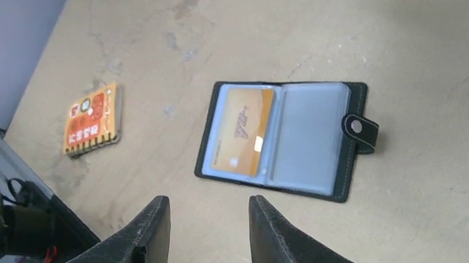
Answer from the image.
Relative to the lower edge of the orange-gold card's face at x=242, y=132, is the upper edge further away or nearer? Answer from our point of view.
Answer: further away
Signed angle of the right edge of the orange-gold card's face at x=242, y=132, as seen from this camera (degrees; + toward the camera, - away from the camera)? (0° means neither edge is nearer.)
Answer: 31
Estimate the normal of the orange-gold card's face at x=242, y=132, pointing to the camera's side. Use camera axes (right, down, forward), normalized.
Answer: x=-0.52, y=-0.27, z=-0.81
